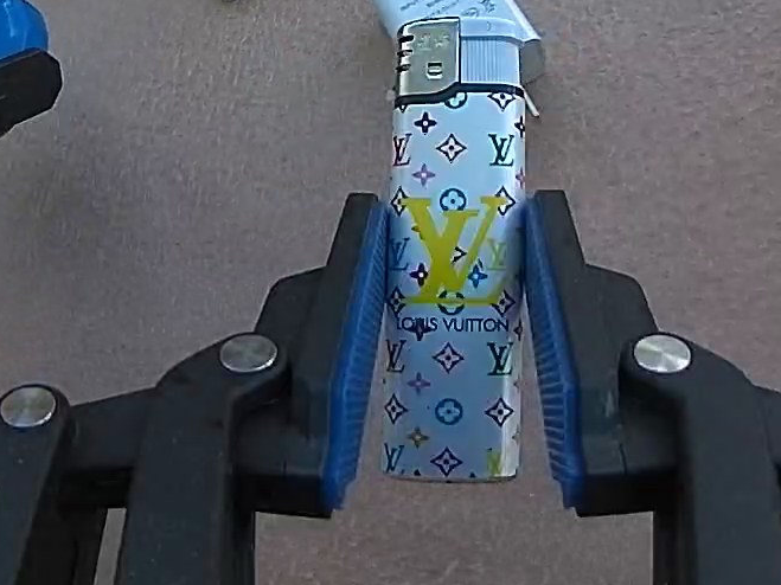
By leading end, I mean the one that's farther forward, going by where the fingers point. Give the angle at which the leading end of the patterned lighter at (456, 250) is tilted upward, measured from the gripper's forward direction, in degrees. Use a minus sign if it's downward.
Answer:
53
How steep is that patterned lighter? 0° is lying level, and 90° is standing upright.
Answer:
6°
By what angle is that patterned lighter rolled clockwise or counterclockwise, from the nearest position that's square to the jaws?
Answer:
0°
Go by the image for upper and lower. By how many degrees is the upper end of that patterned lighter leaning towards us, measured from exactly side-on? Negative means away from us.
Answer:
-5
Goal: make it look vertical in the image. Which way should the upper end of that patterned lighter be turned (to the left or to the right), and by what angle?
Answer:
0°
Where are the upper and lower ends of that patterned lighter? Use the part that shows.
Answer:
(457, 18) and (454, 481)
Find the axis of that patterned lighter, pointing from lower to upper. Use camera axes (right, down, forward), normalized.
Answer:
(0.02, -1.00, 0.02)
